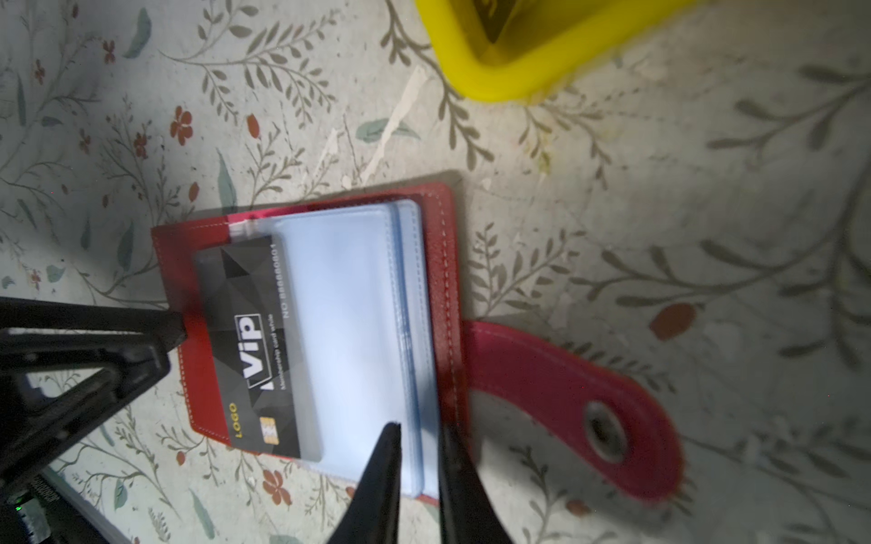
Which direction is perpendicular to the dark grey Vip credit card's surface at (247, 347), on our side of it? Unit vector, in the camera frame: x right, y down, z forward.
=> x=-0.30, y=0.19, z=-0.93
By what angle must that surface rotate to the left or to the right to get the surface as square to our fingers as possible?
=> Turn it 20 degrees to the right.
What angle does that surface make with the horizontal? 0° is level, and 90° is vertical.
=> 4 degrees.
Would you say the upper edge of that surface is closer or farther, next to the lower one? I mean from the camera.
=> Closer.
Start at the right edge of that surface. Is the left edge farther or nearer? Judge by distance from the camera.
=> Farther.
